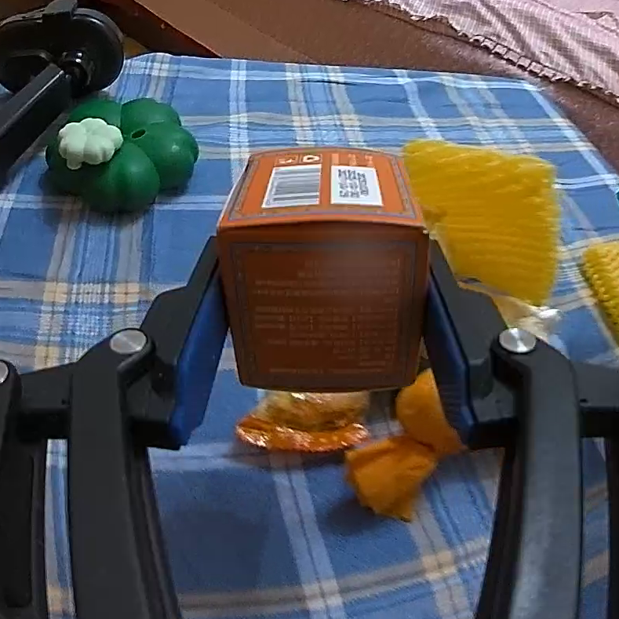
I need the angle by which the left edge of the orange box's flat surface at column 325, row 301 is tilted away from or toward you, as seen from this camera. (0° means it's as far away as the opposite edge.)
2° away
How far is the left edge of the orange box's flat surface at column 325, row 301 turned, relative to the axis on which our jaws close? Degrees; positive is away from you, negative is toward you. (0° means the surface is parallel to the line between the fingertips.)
2
